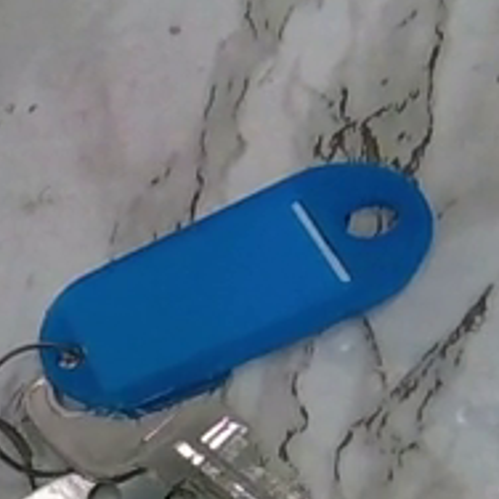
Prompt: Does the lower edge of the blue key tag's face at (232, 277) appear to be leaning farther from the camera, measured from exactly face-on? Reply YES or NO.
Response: NO

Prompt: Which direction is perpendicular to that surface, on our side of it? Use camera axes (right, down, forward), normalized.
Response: (0.02, -0.55, -0.83)

